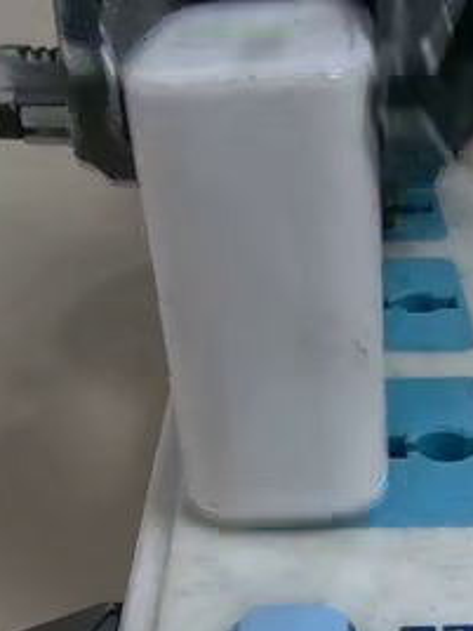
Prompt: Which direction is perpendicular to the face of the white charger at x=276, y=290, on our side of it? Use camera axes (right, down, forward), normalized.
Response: (-0.05, 0.43, -0.90)

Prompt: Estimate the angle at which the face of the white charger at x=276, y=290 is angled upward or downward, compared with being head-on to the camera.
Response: Down by 24°.

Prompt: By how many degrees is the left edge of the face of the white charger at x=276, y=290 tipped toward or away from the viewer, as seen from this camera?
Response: Away by 1°.

